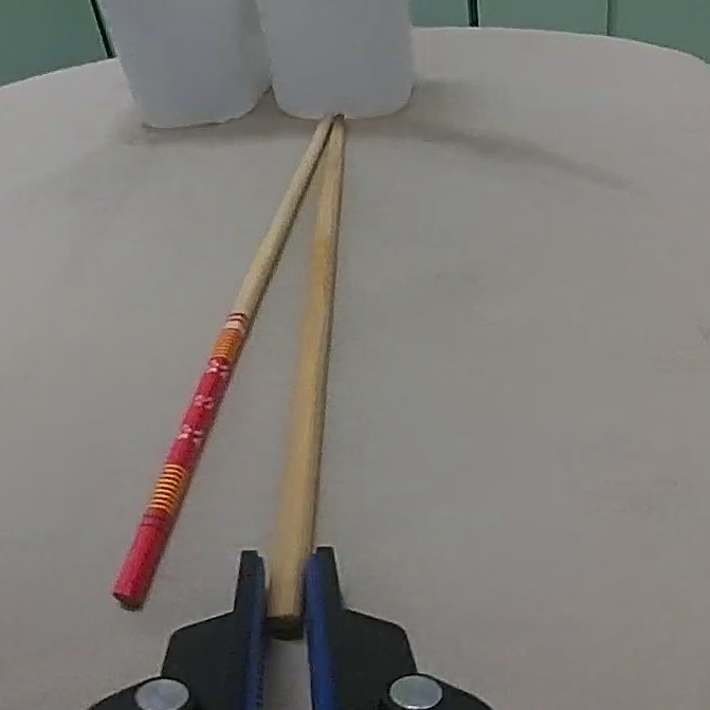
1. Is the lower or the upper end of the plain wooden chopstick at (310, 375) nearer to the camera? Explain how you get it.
Ends: upper (337, 116); lower (281, 634)
Axis, lower to upper (right, down, forward): [0.03, -0.70, 0.72]
Result: The lower end
